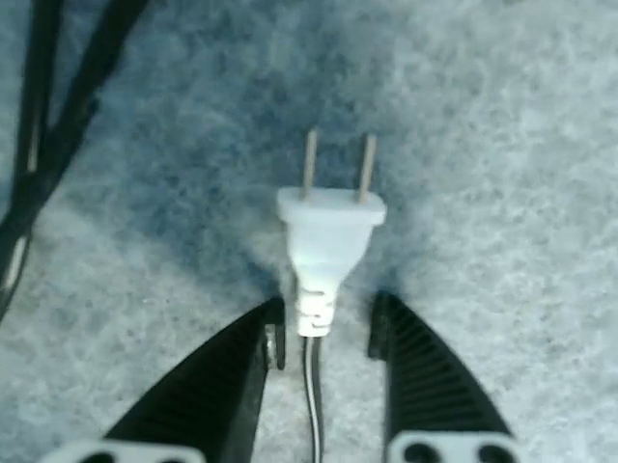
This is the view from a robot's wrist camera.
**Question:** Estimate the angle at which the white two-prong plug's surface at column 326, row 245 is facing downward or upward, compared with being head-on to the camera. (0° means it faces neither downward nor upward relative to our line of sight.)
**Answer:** Down by 29 degrees.

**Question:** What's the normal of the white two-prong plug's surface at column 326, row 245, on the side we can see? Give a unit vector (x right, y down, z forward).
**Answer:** x=-0.01, y=0.45, z=-0.89

